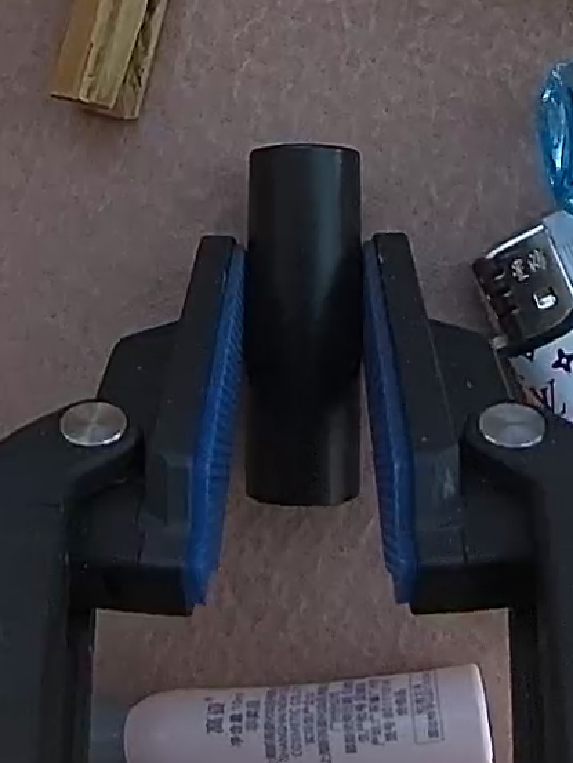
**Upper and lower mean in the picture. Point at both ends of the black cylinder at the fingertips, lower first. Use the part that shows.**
[310, 506] and [298, 145]

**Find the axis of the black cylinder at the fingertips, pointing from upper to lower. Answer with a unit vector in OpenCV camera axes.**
[0.03, 0.99, 0.17]

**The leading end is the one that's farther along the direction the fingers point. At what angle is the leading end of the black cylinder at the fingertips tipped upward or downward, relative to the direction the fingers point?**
62° up.

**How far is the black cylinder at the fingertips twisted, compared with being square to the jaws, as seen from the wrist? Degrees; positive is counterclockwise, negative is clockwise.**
2

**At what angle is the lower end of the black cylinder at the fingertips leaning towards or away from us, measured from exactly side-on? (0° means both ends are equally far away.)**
6° away.

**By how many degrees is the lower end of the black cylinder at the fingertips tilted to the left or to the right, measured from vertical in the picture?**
2° right.

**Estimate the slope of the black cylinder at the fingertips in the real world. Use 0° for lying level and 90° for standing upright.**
3°.

